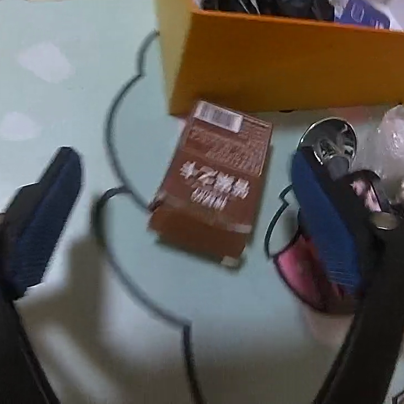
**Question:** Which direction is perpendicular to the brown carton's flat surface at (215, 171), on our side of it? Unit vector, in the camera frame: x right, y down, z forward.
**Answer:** x=0.23, y=-0.34, z=-0.91

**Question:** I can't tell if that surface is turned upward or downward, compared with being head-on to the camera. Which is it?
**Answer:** up

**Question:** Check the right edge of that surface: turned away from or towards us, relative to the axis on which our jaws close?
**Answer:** away

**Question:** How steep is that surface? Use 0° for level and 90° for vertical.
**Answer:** 1°

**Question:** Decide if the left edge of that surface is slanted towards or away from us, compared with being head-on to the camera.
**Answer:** towards

